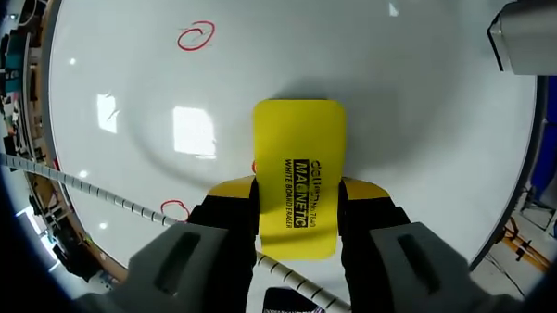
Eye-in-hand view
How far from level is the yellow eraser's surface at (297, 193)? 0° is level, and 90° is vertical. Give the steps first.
Normal (right, down, forward): x=-0.09, y=0.27, z=-0.96
Up: x=-0.08, y=0.37, z=-0.93
Result: 6°
